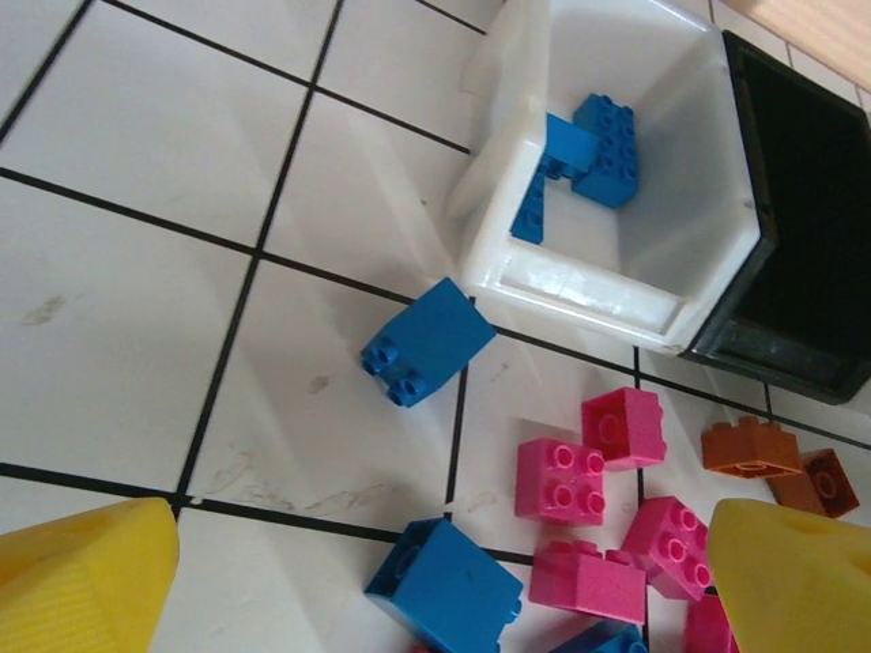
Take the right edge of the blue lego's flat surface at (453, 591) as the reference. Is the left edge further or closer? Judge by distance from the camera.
Closer.
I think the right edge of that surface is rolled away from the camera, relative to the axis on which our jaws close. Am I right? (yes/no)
Yes.
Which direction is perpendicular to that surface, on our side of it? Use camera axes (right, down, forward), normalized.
[0.38, -0.36, -0.85]
